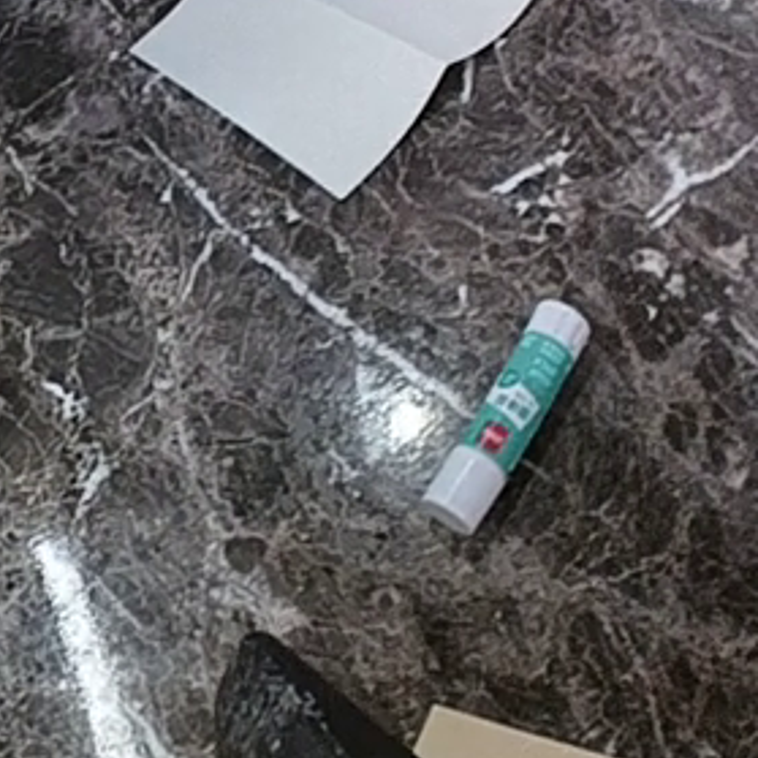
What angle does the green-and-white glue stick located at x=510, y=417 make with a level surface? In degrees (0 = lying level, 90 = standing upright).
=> 0°
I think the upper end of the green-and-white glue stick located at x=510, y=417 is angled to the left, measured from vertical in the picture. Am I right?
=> no
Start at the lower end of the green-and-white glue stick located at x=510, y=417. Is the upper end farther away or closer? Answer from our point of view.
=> farther away
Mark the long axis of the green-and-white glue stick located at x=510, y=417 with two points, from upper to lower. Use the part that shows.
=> x=572, y=307 and x=441, y=523
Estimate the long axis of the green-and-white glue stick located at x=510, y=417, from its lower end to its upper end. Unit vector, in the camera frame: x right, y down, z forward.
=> (0.55, -0.78, 0.28)
